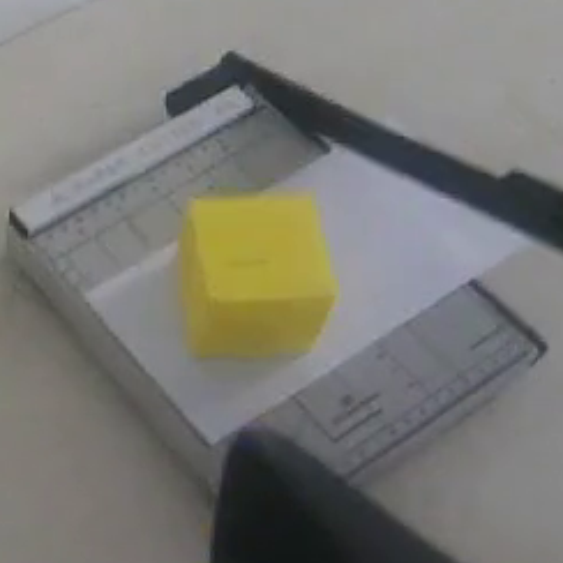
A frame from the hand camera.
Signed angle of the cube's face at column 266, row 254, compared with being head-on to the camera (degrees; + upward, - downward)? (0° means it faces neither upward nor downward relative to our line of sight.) 33
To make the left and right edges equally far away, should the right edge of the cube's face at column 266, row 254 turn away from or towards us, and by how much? Turn it 12° towards us
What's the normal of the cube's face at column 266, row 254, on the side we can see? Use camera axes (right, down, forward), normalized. x=0.18, y=-0.52, z=-0.83
